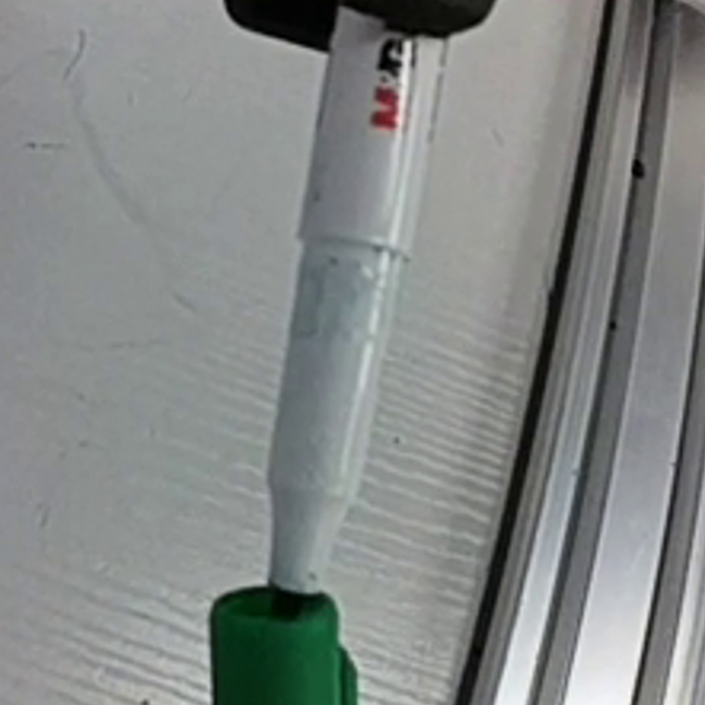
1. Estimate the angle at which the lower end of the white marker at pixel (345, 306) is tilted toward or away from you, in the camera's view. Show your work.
Ends: lower (290, 592); upper (399, 19)
Axis, upper to lower (right, down, forward): x=-0.19, y=0.98, z=0.05
Result: Away by 1 degree
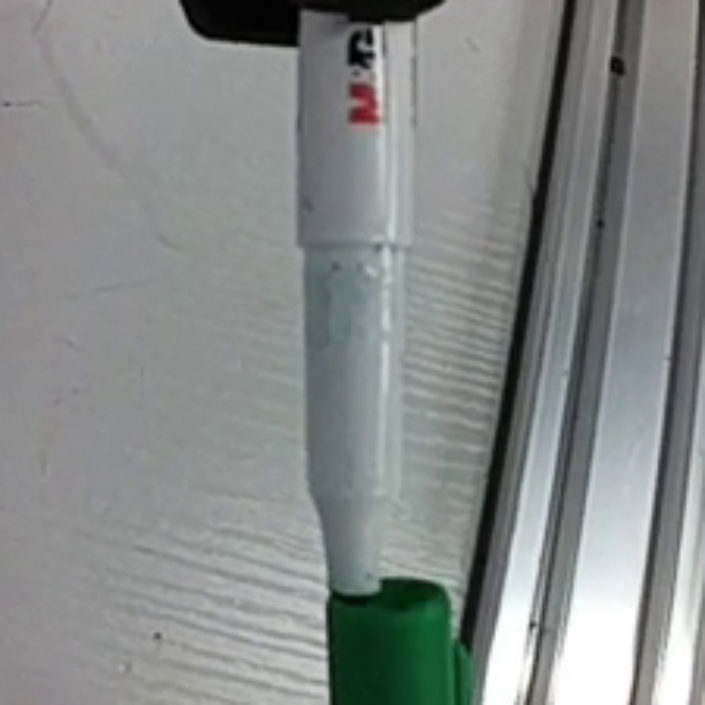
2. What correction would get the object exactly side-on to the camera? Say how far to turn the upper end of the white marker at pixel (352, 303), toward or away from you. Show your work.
Ends: upper (353, 13); lower (354, 594)
Axis, lower to upper (right, down, forward): x=0.00, y=-0.99, z=-0.11
Result: Turn it away from me by 4 degrees
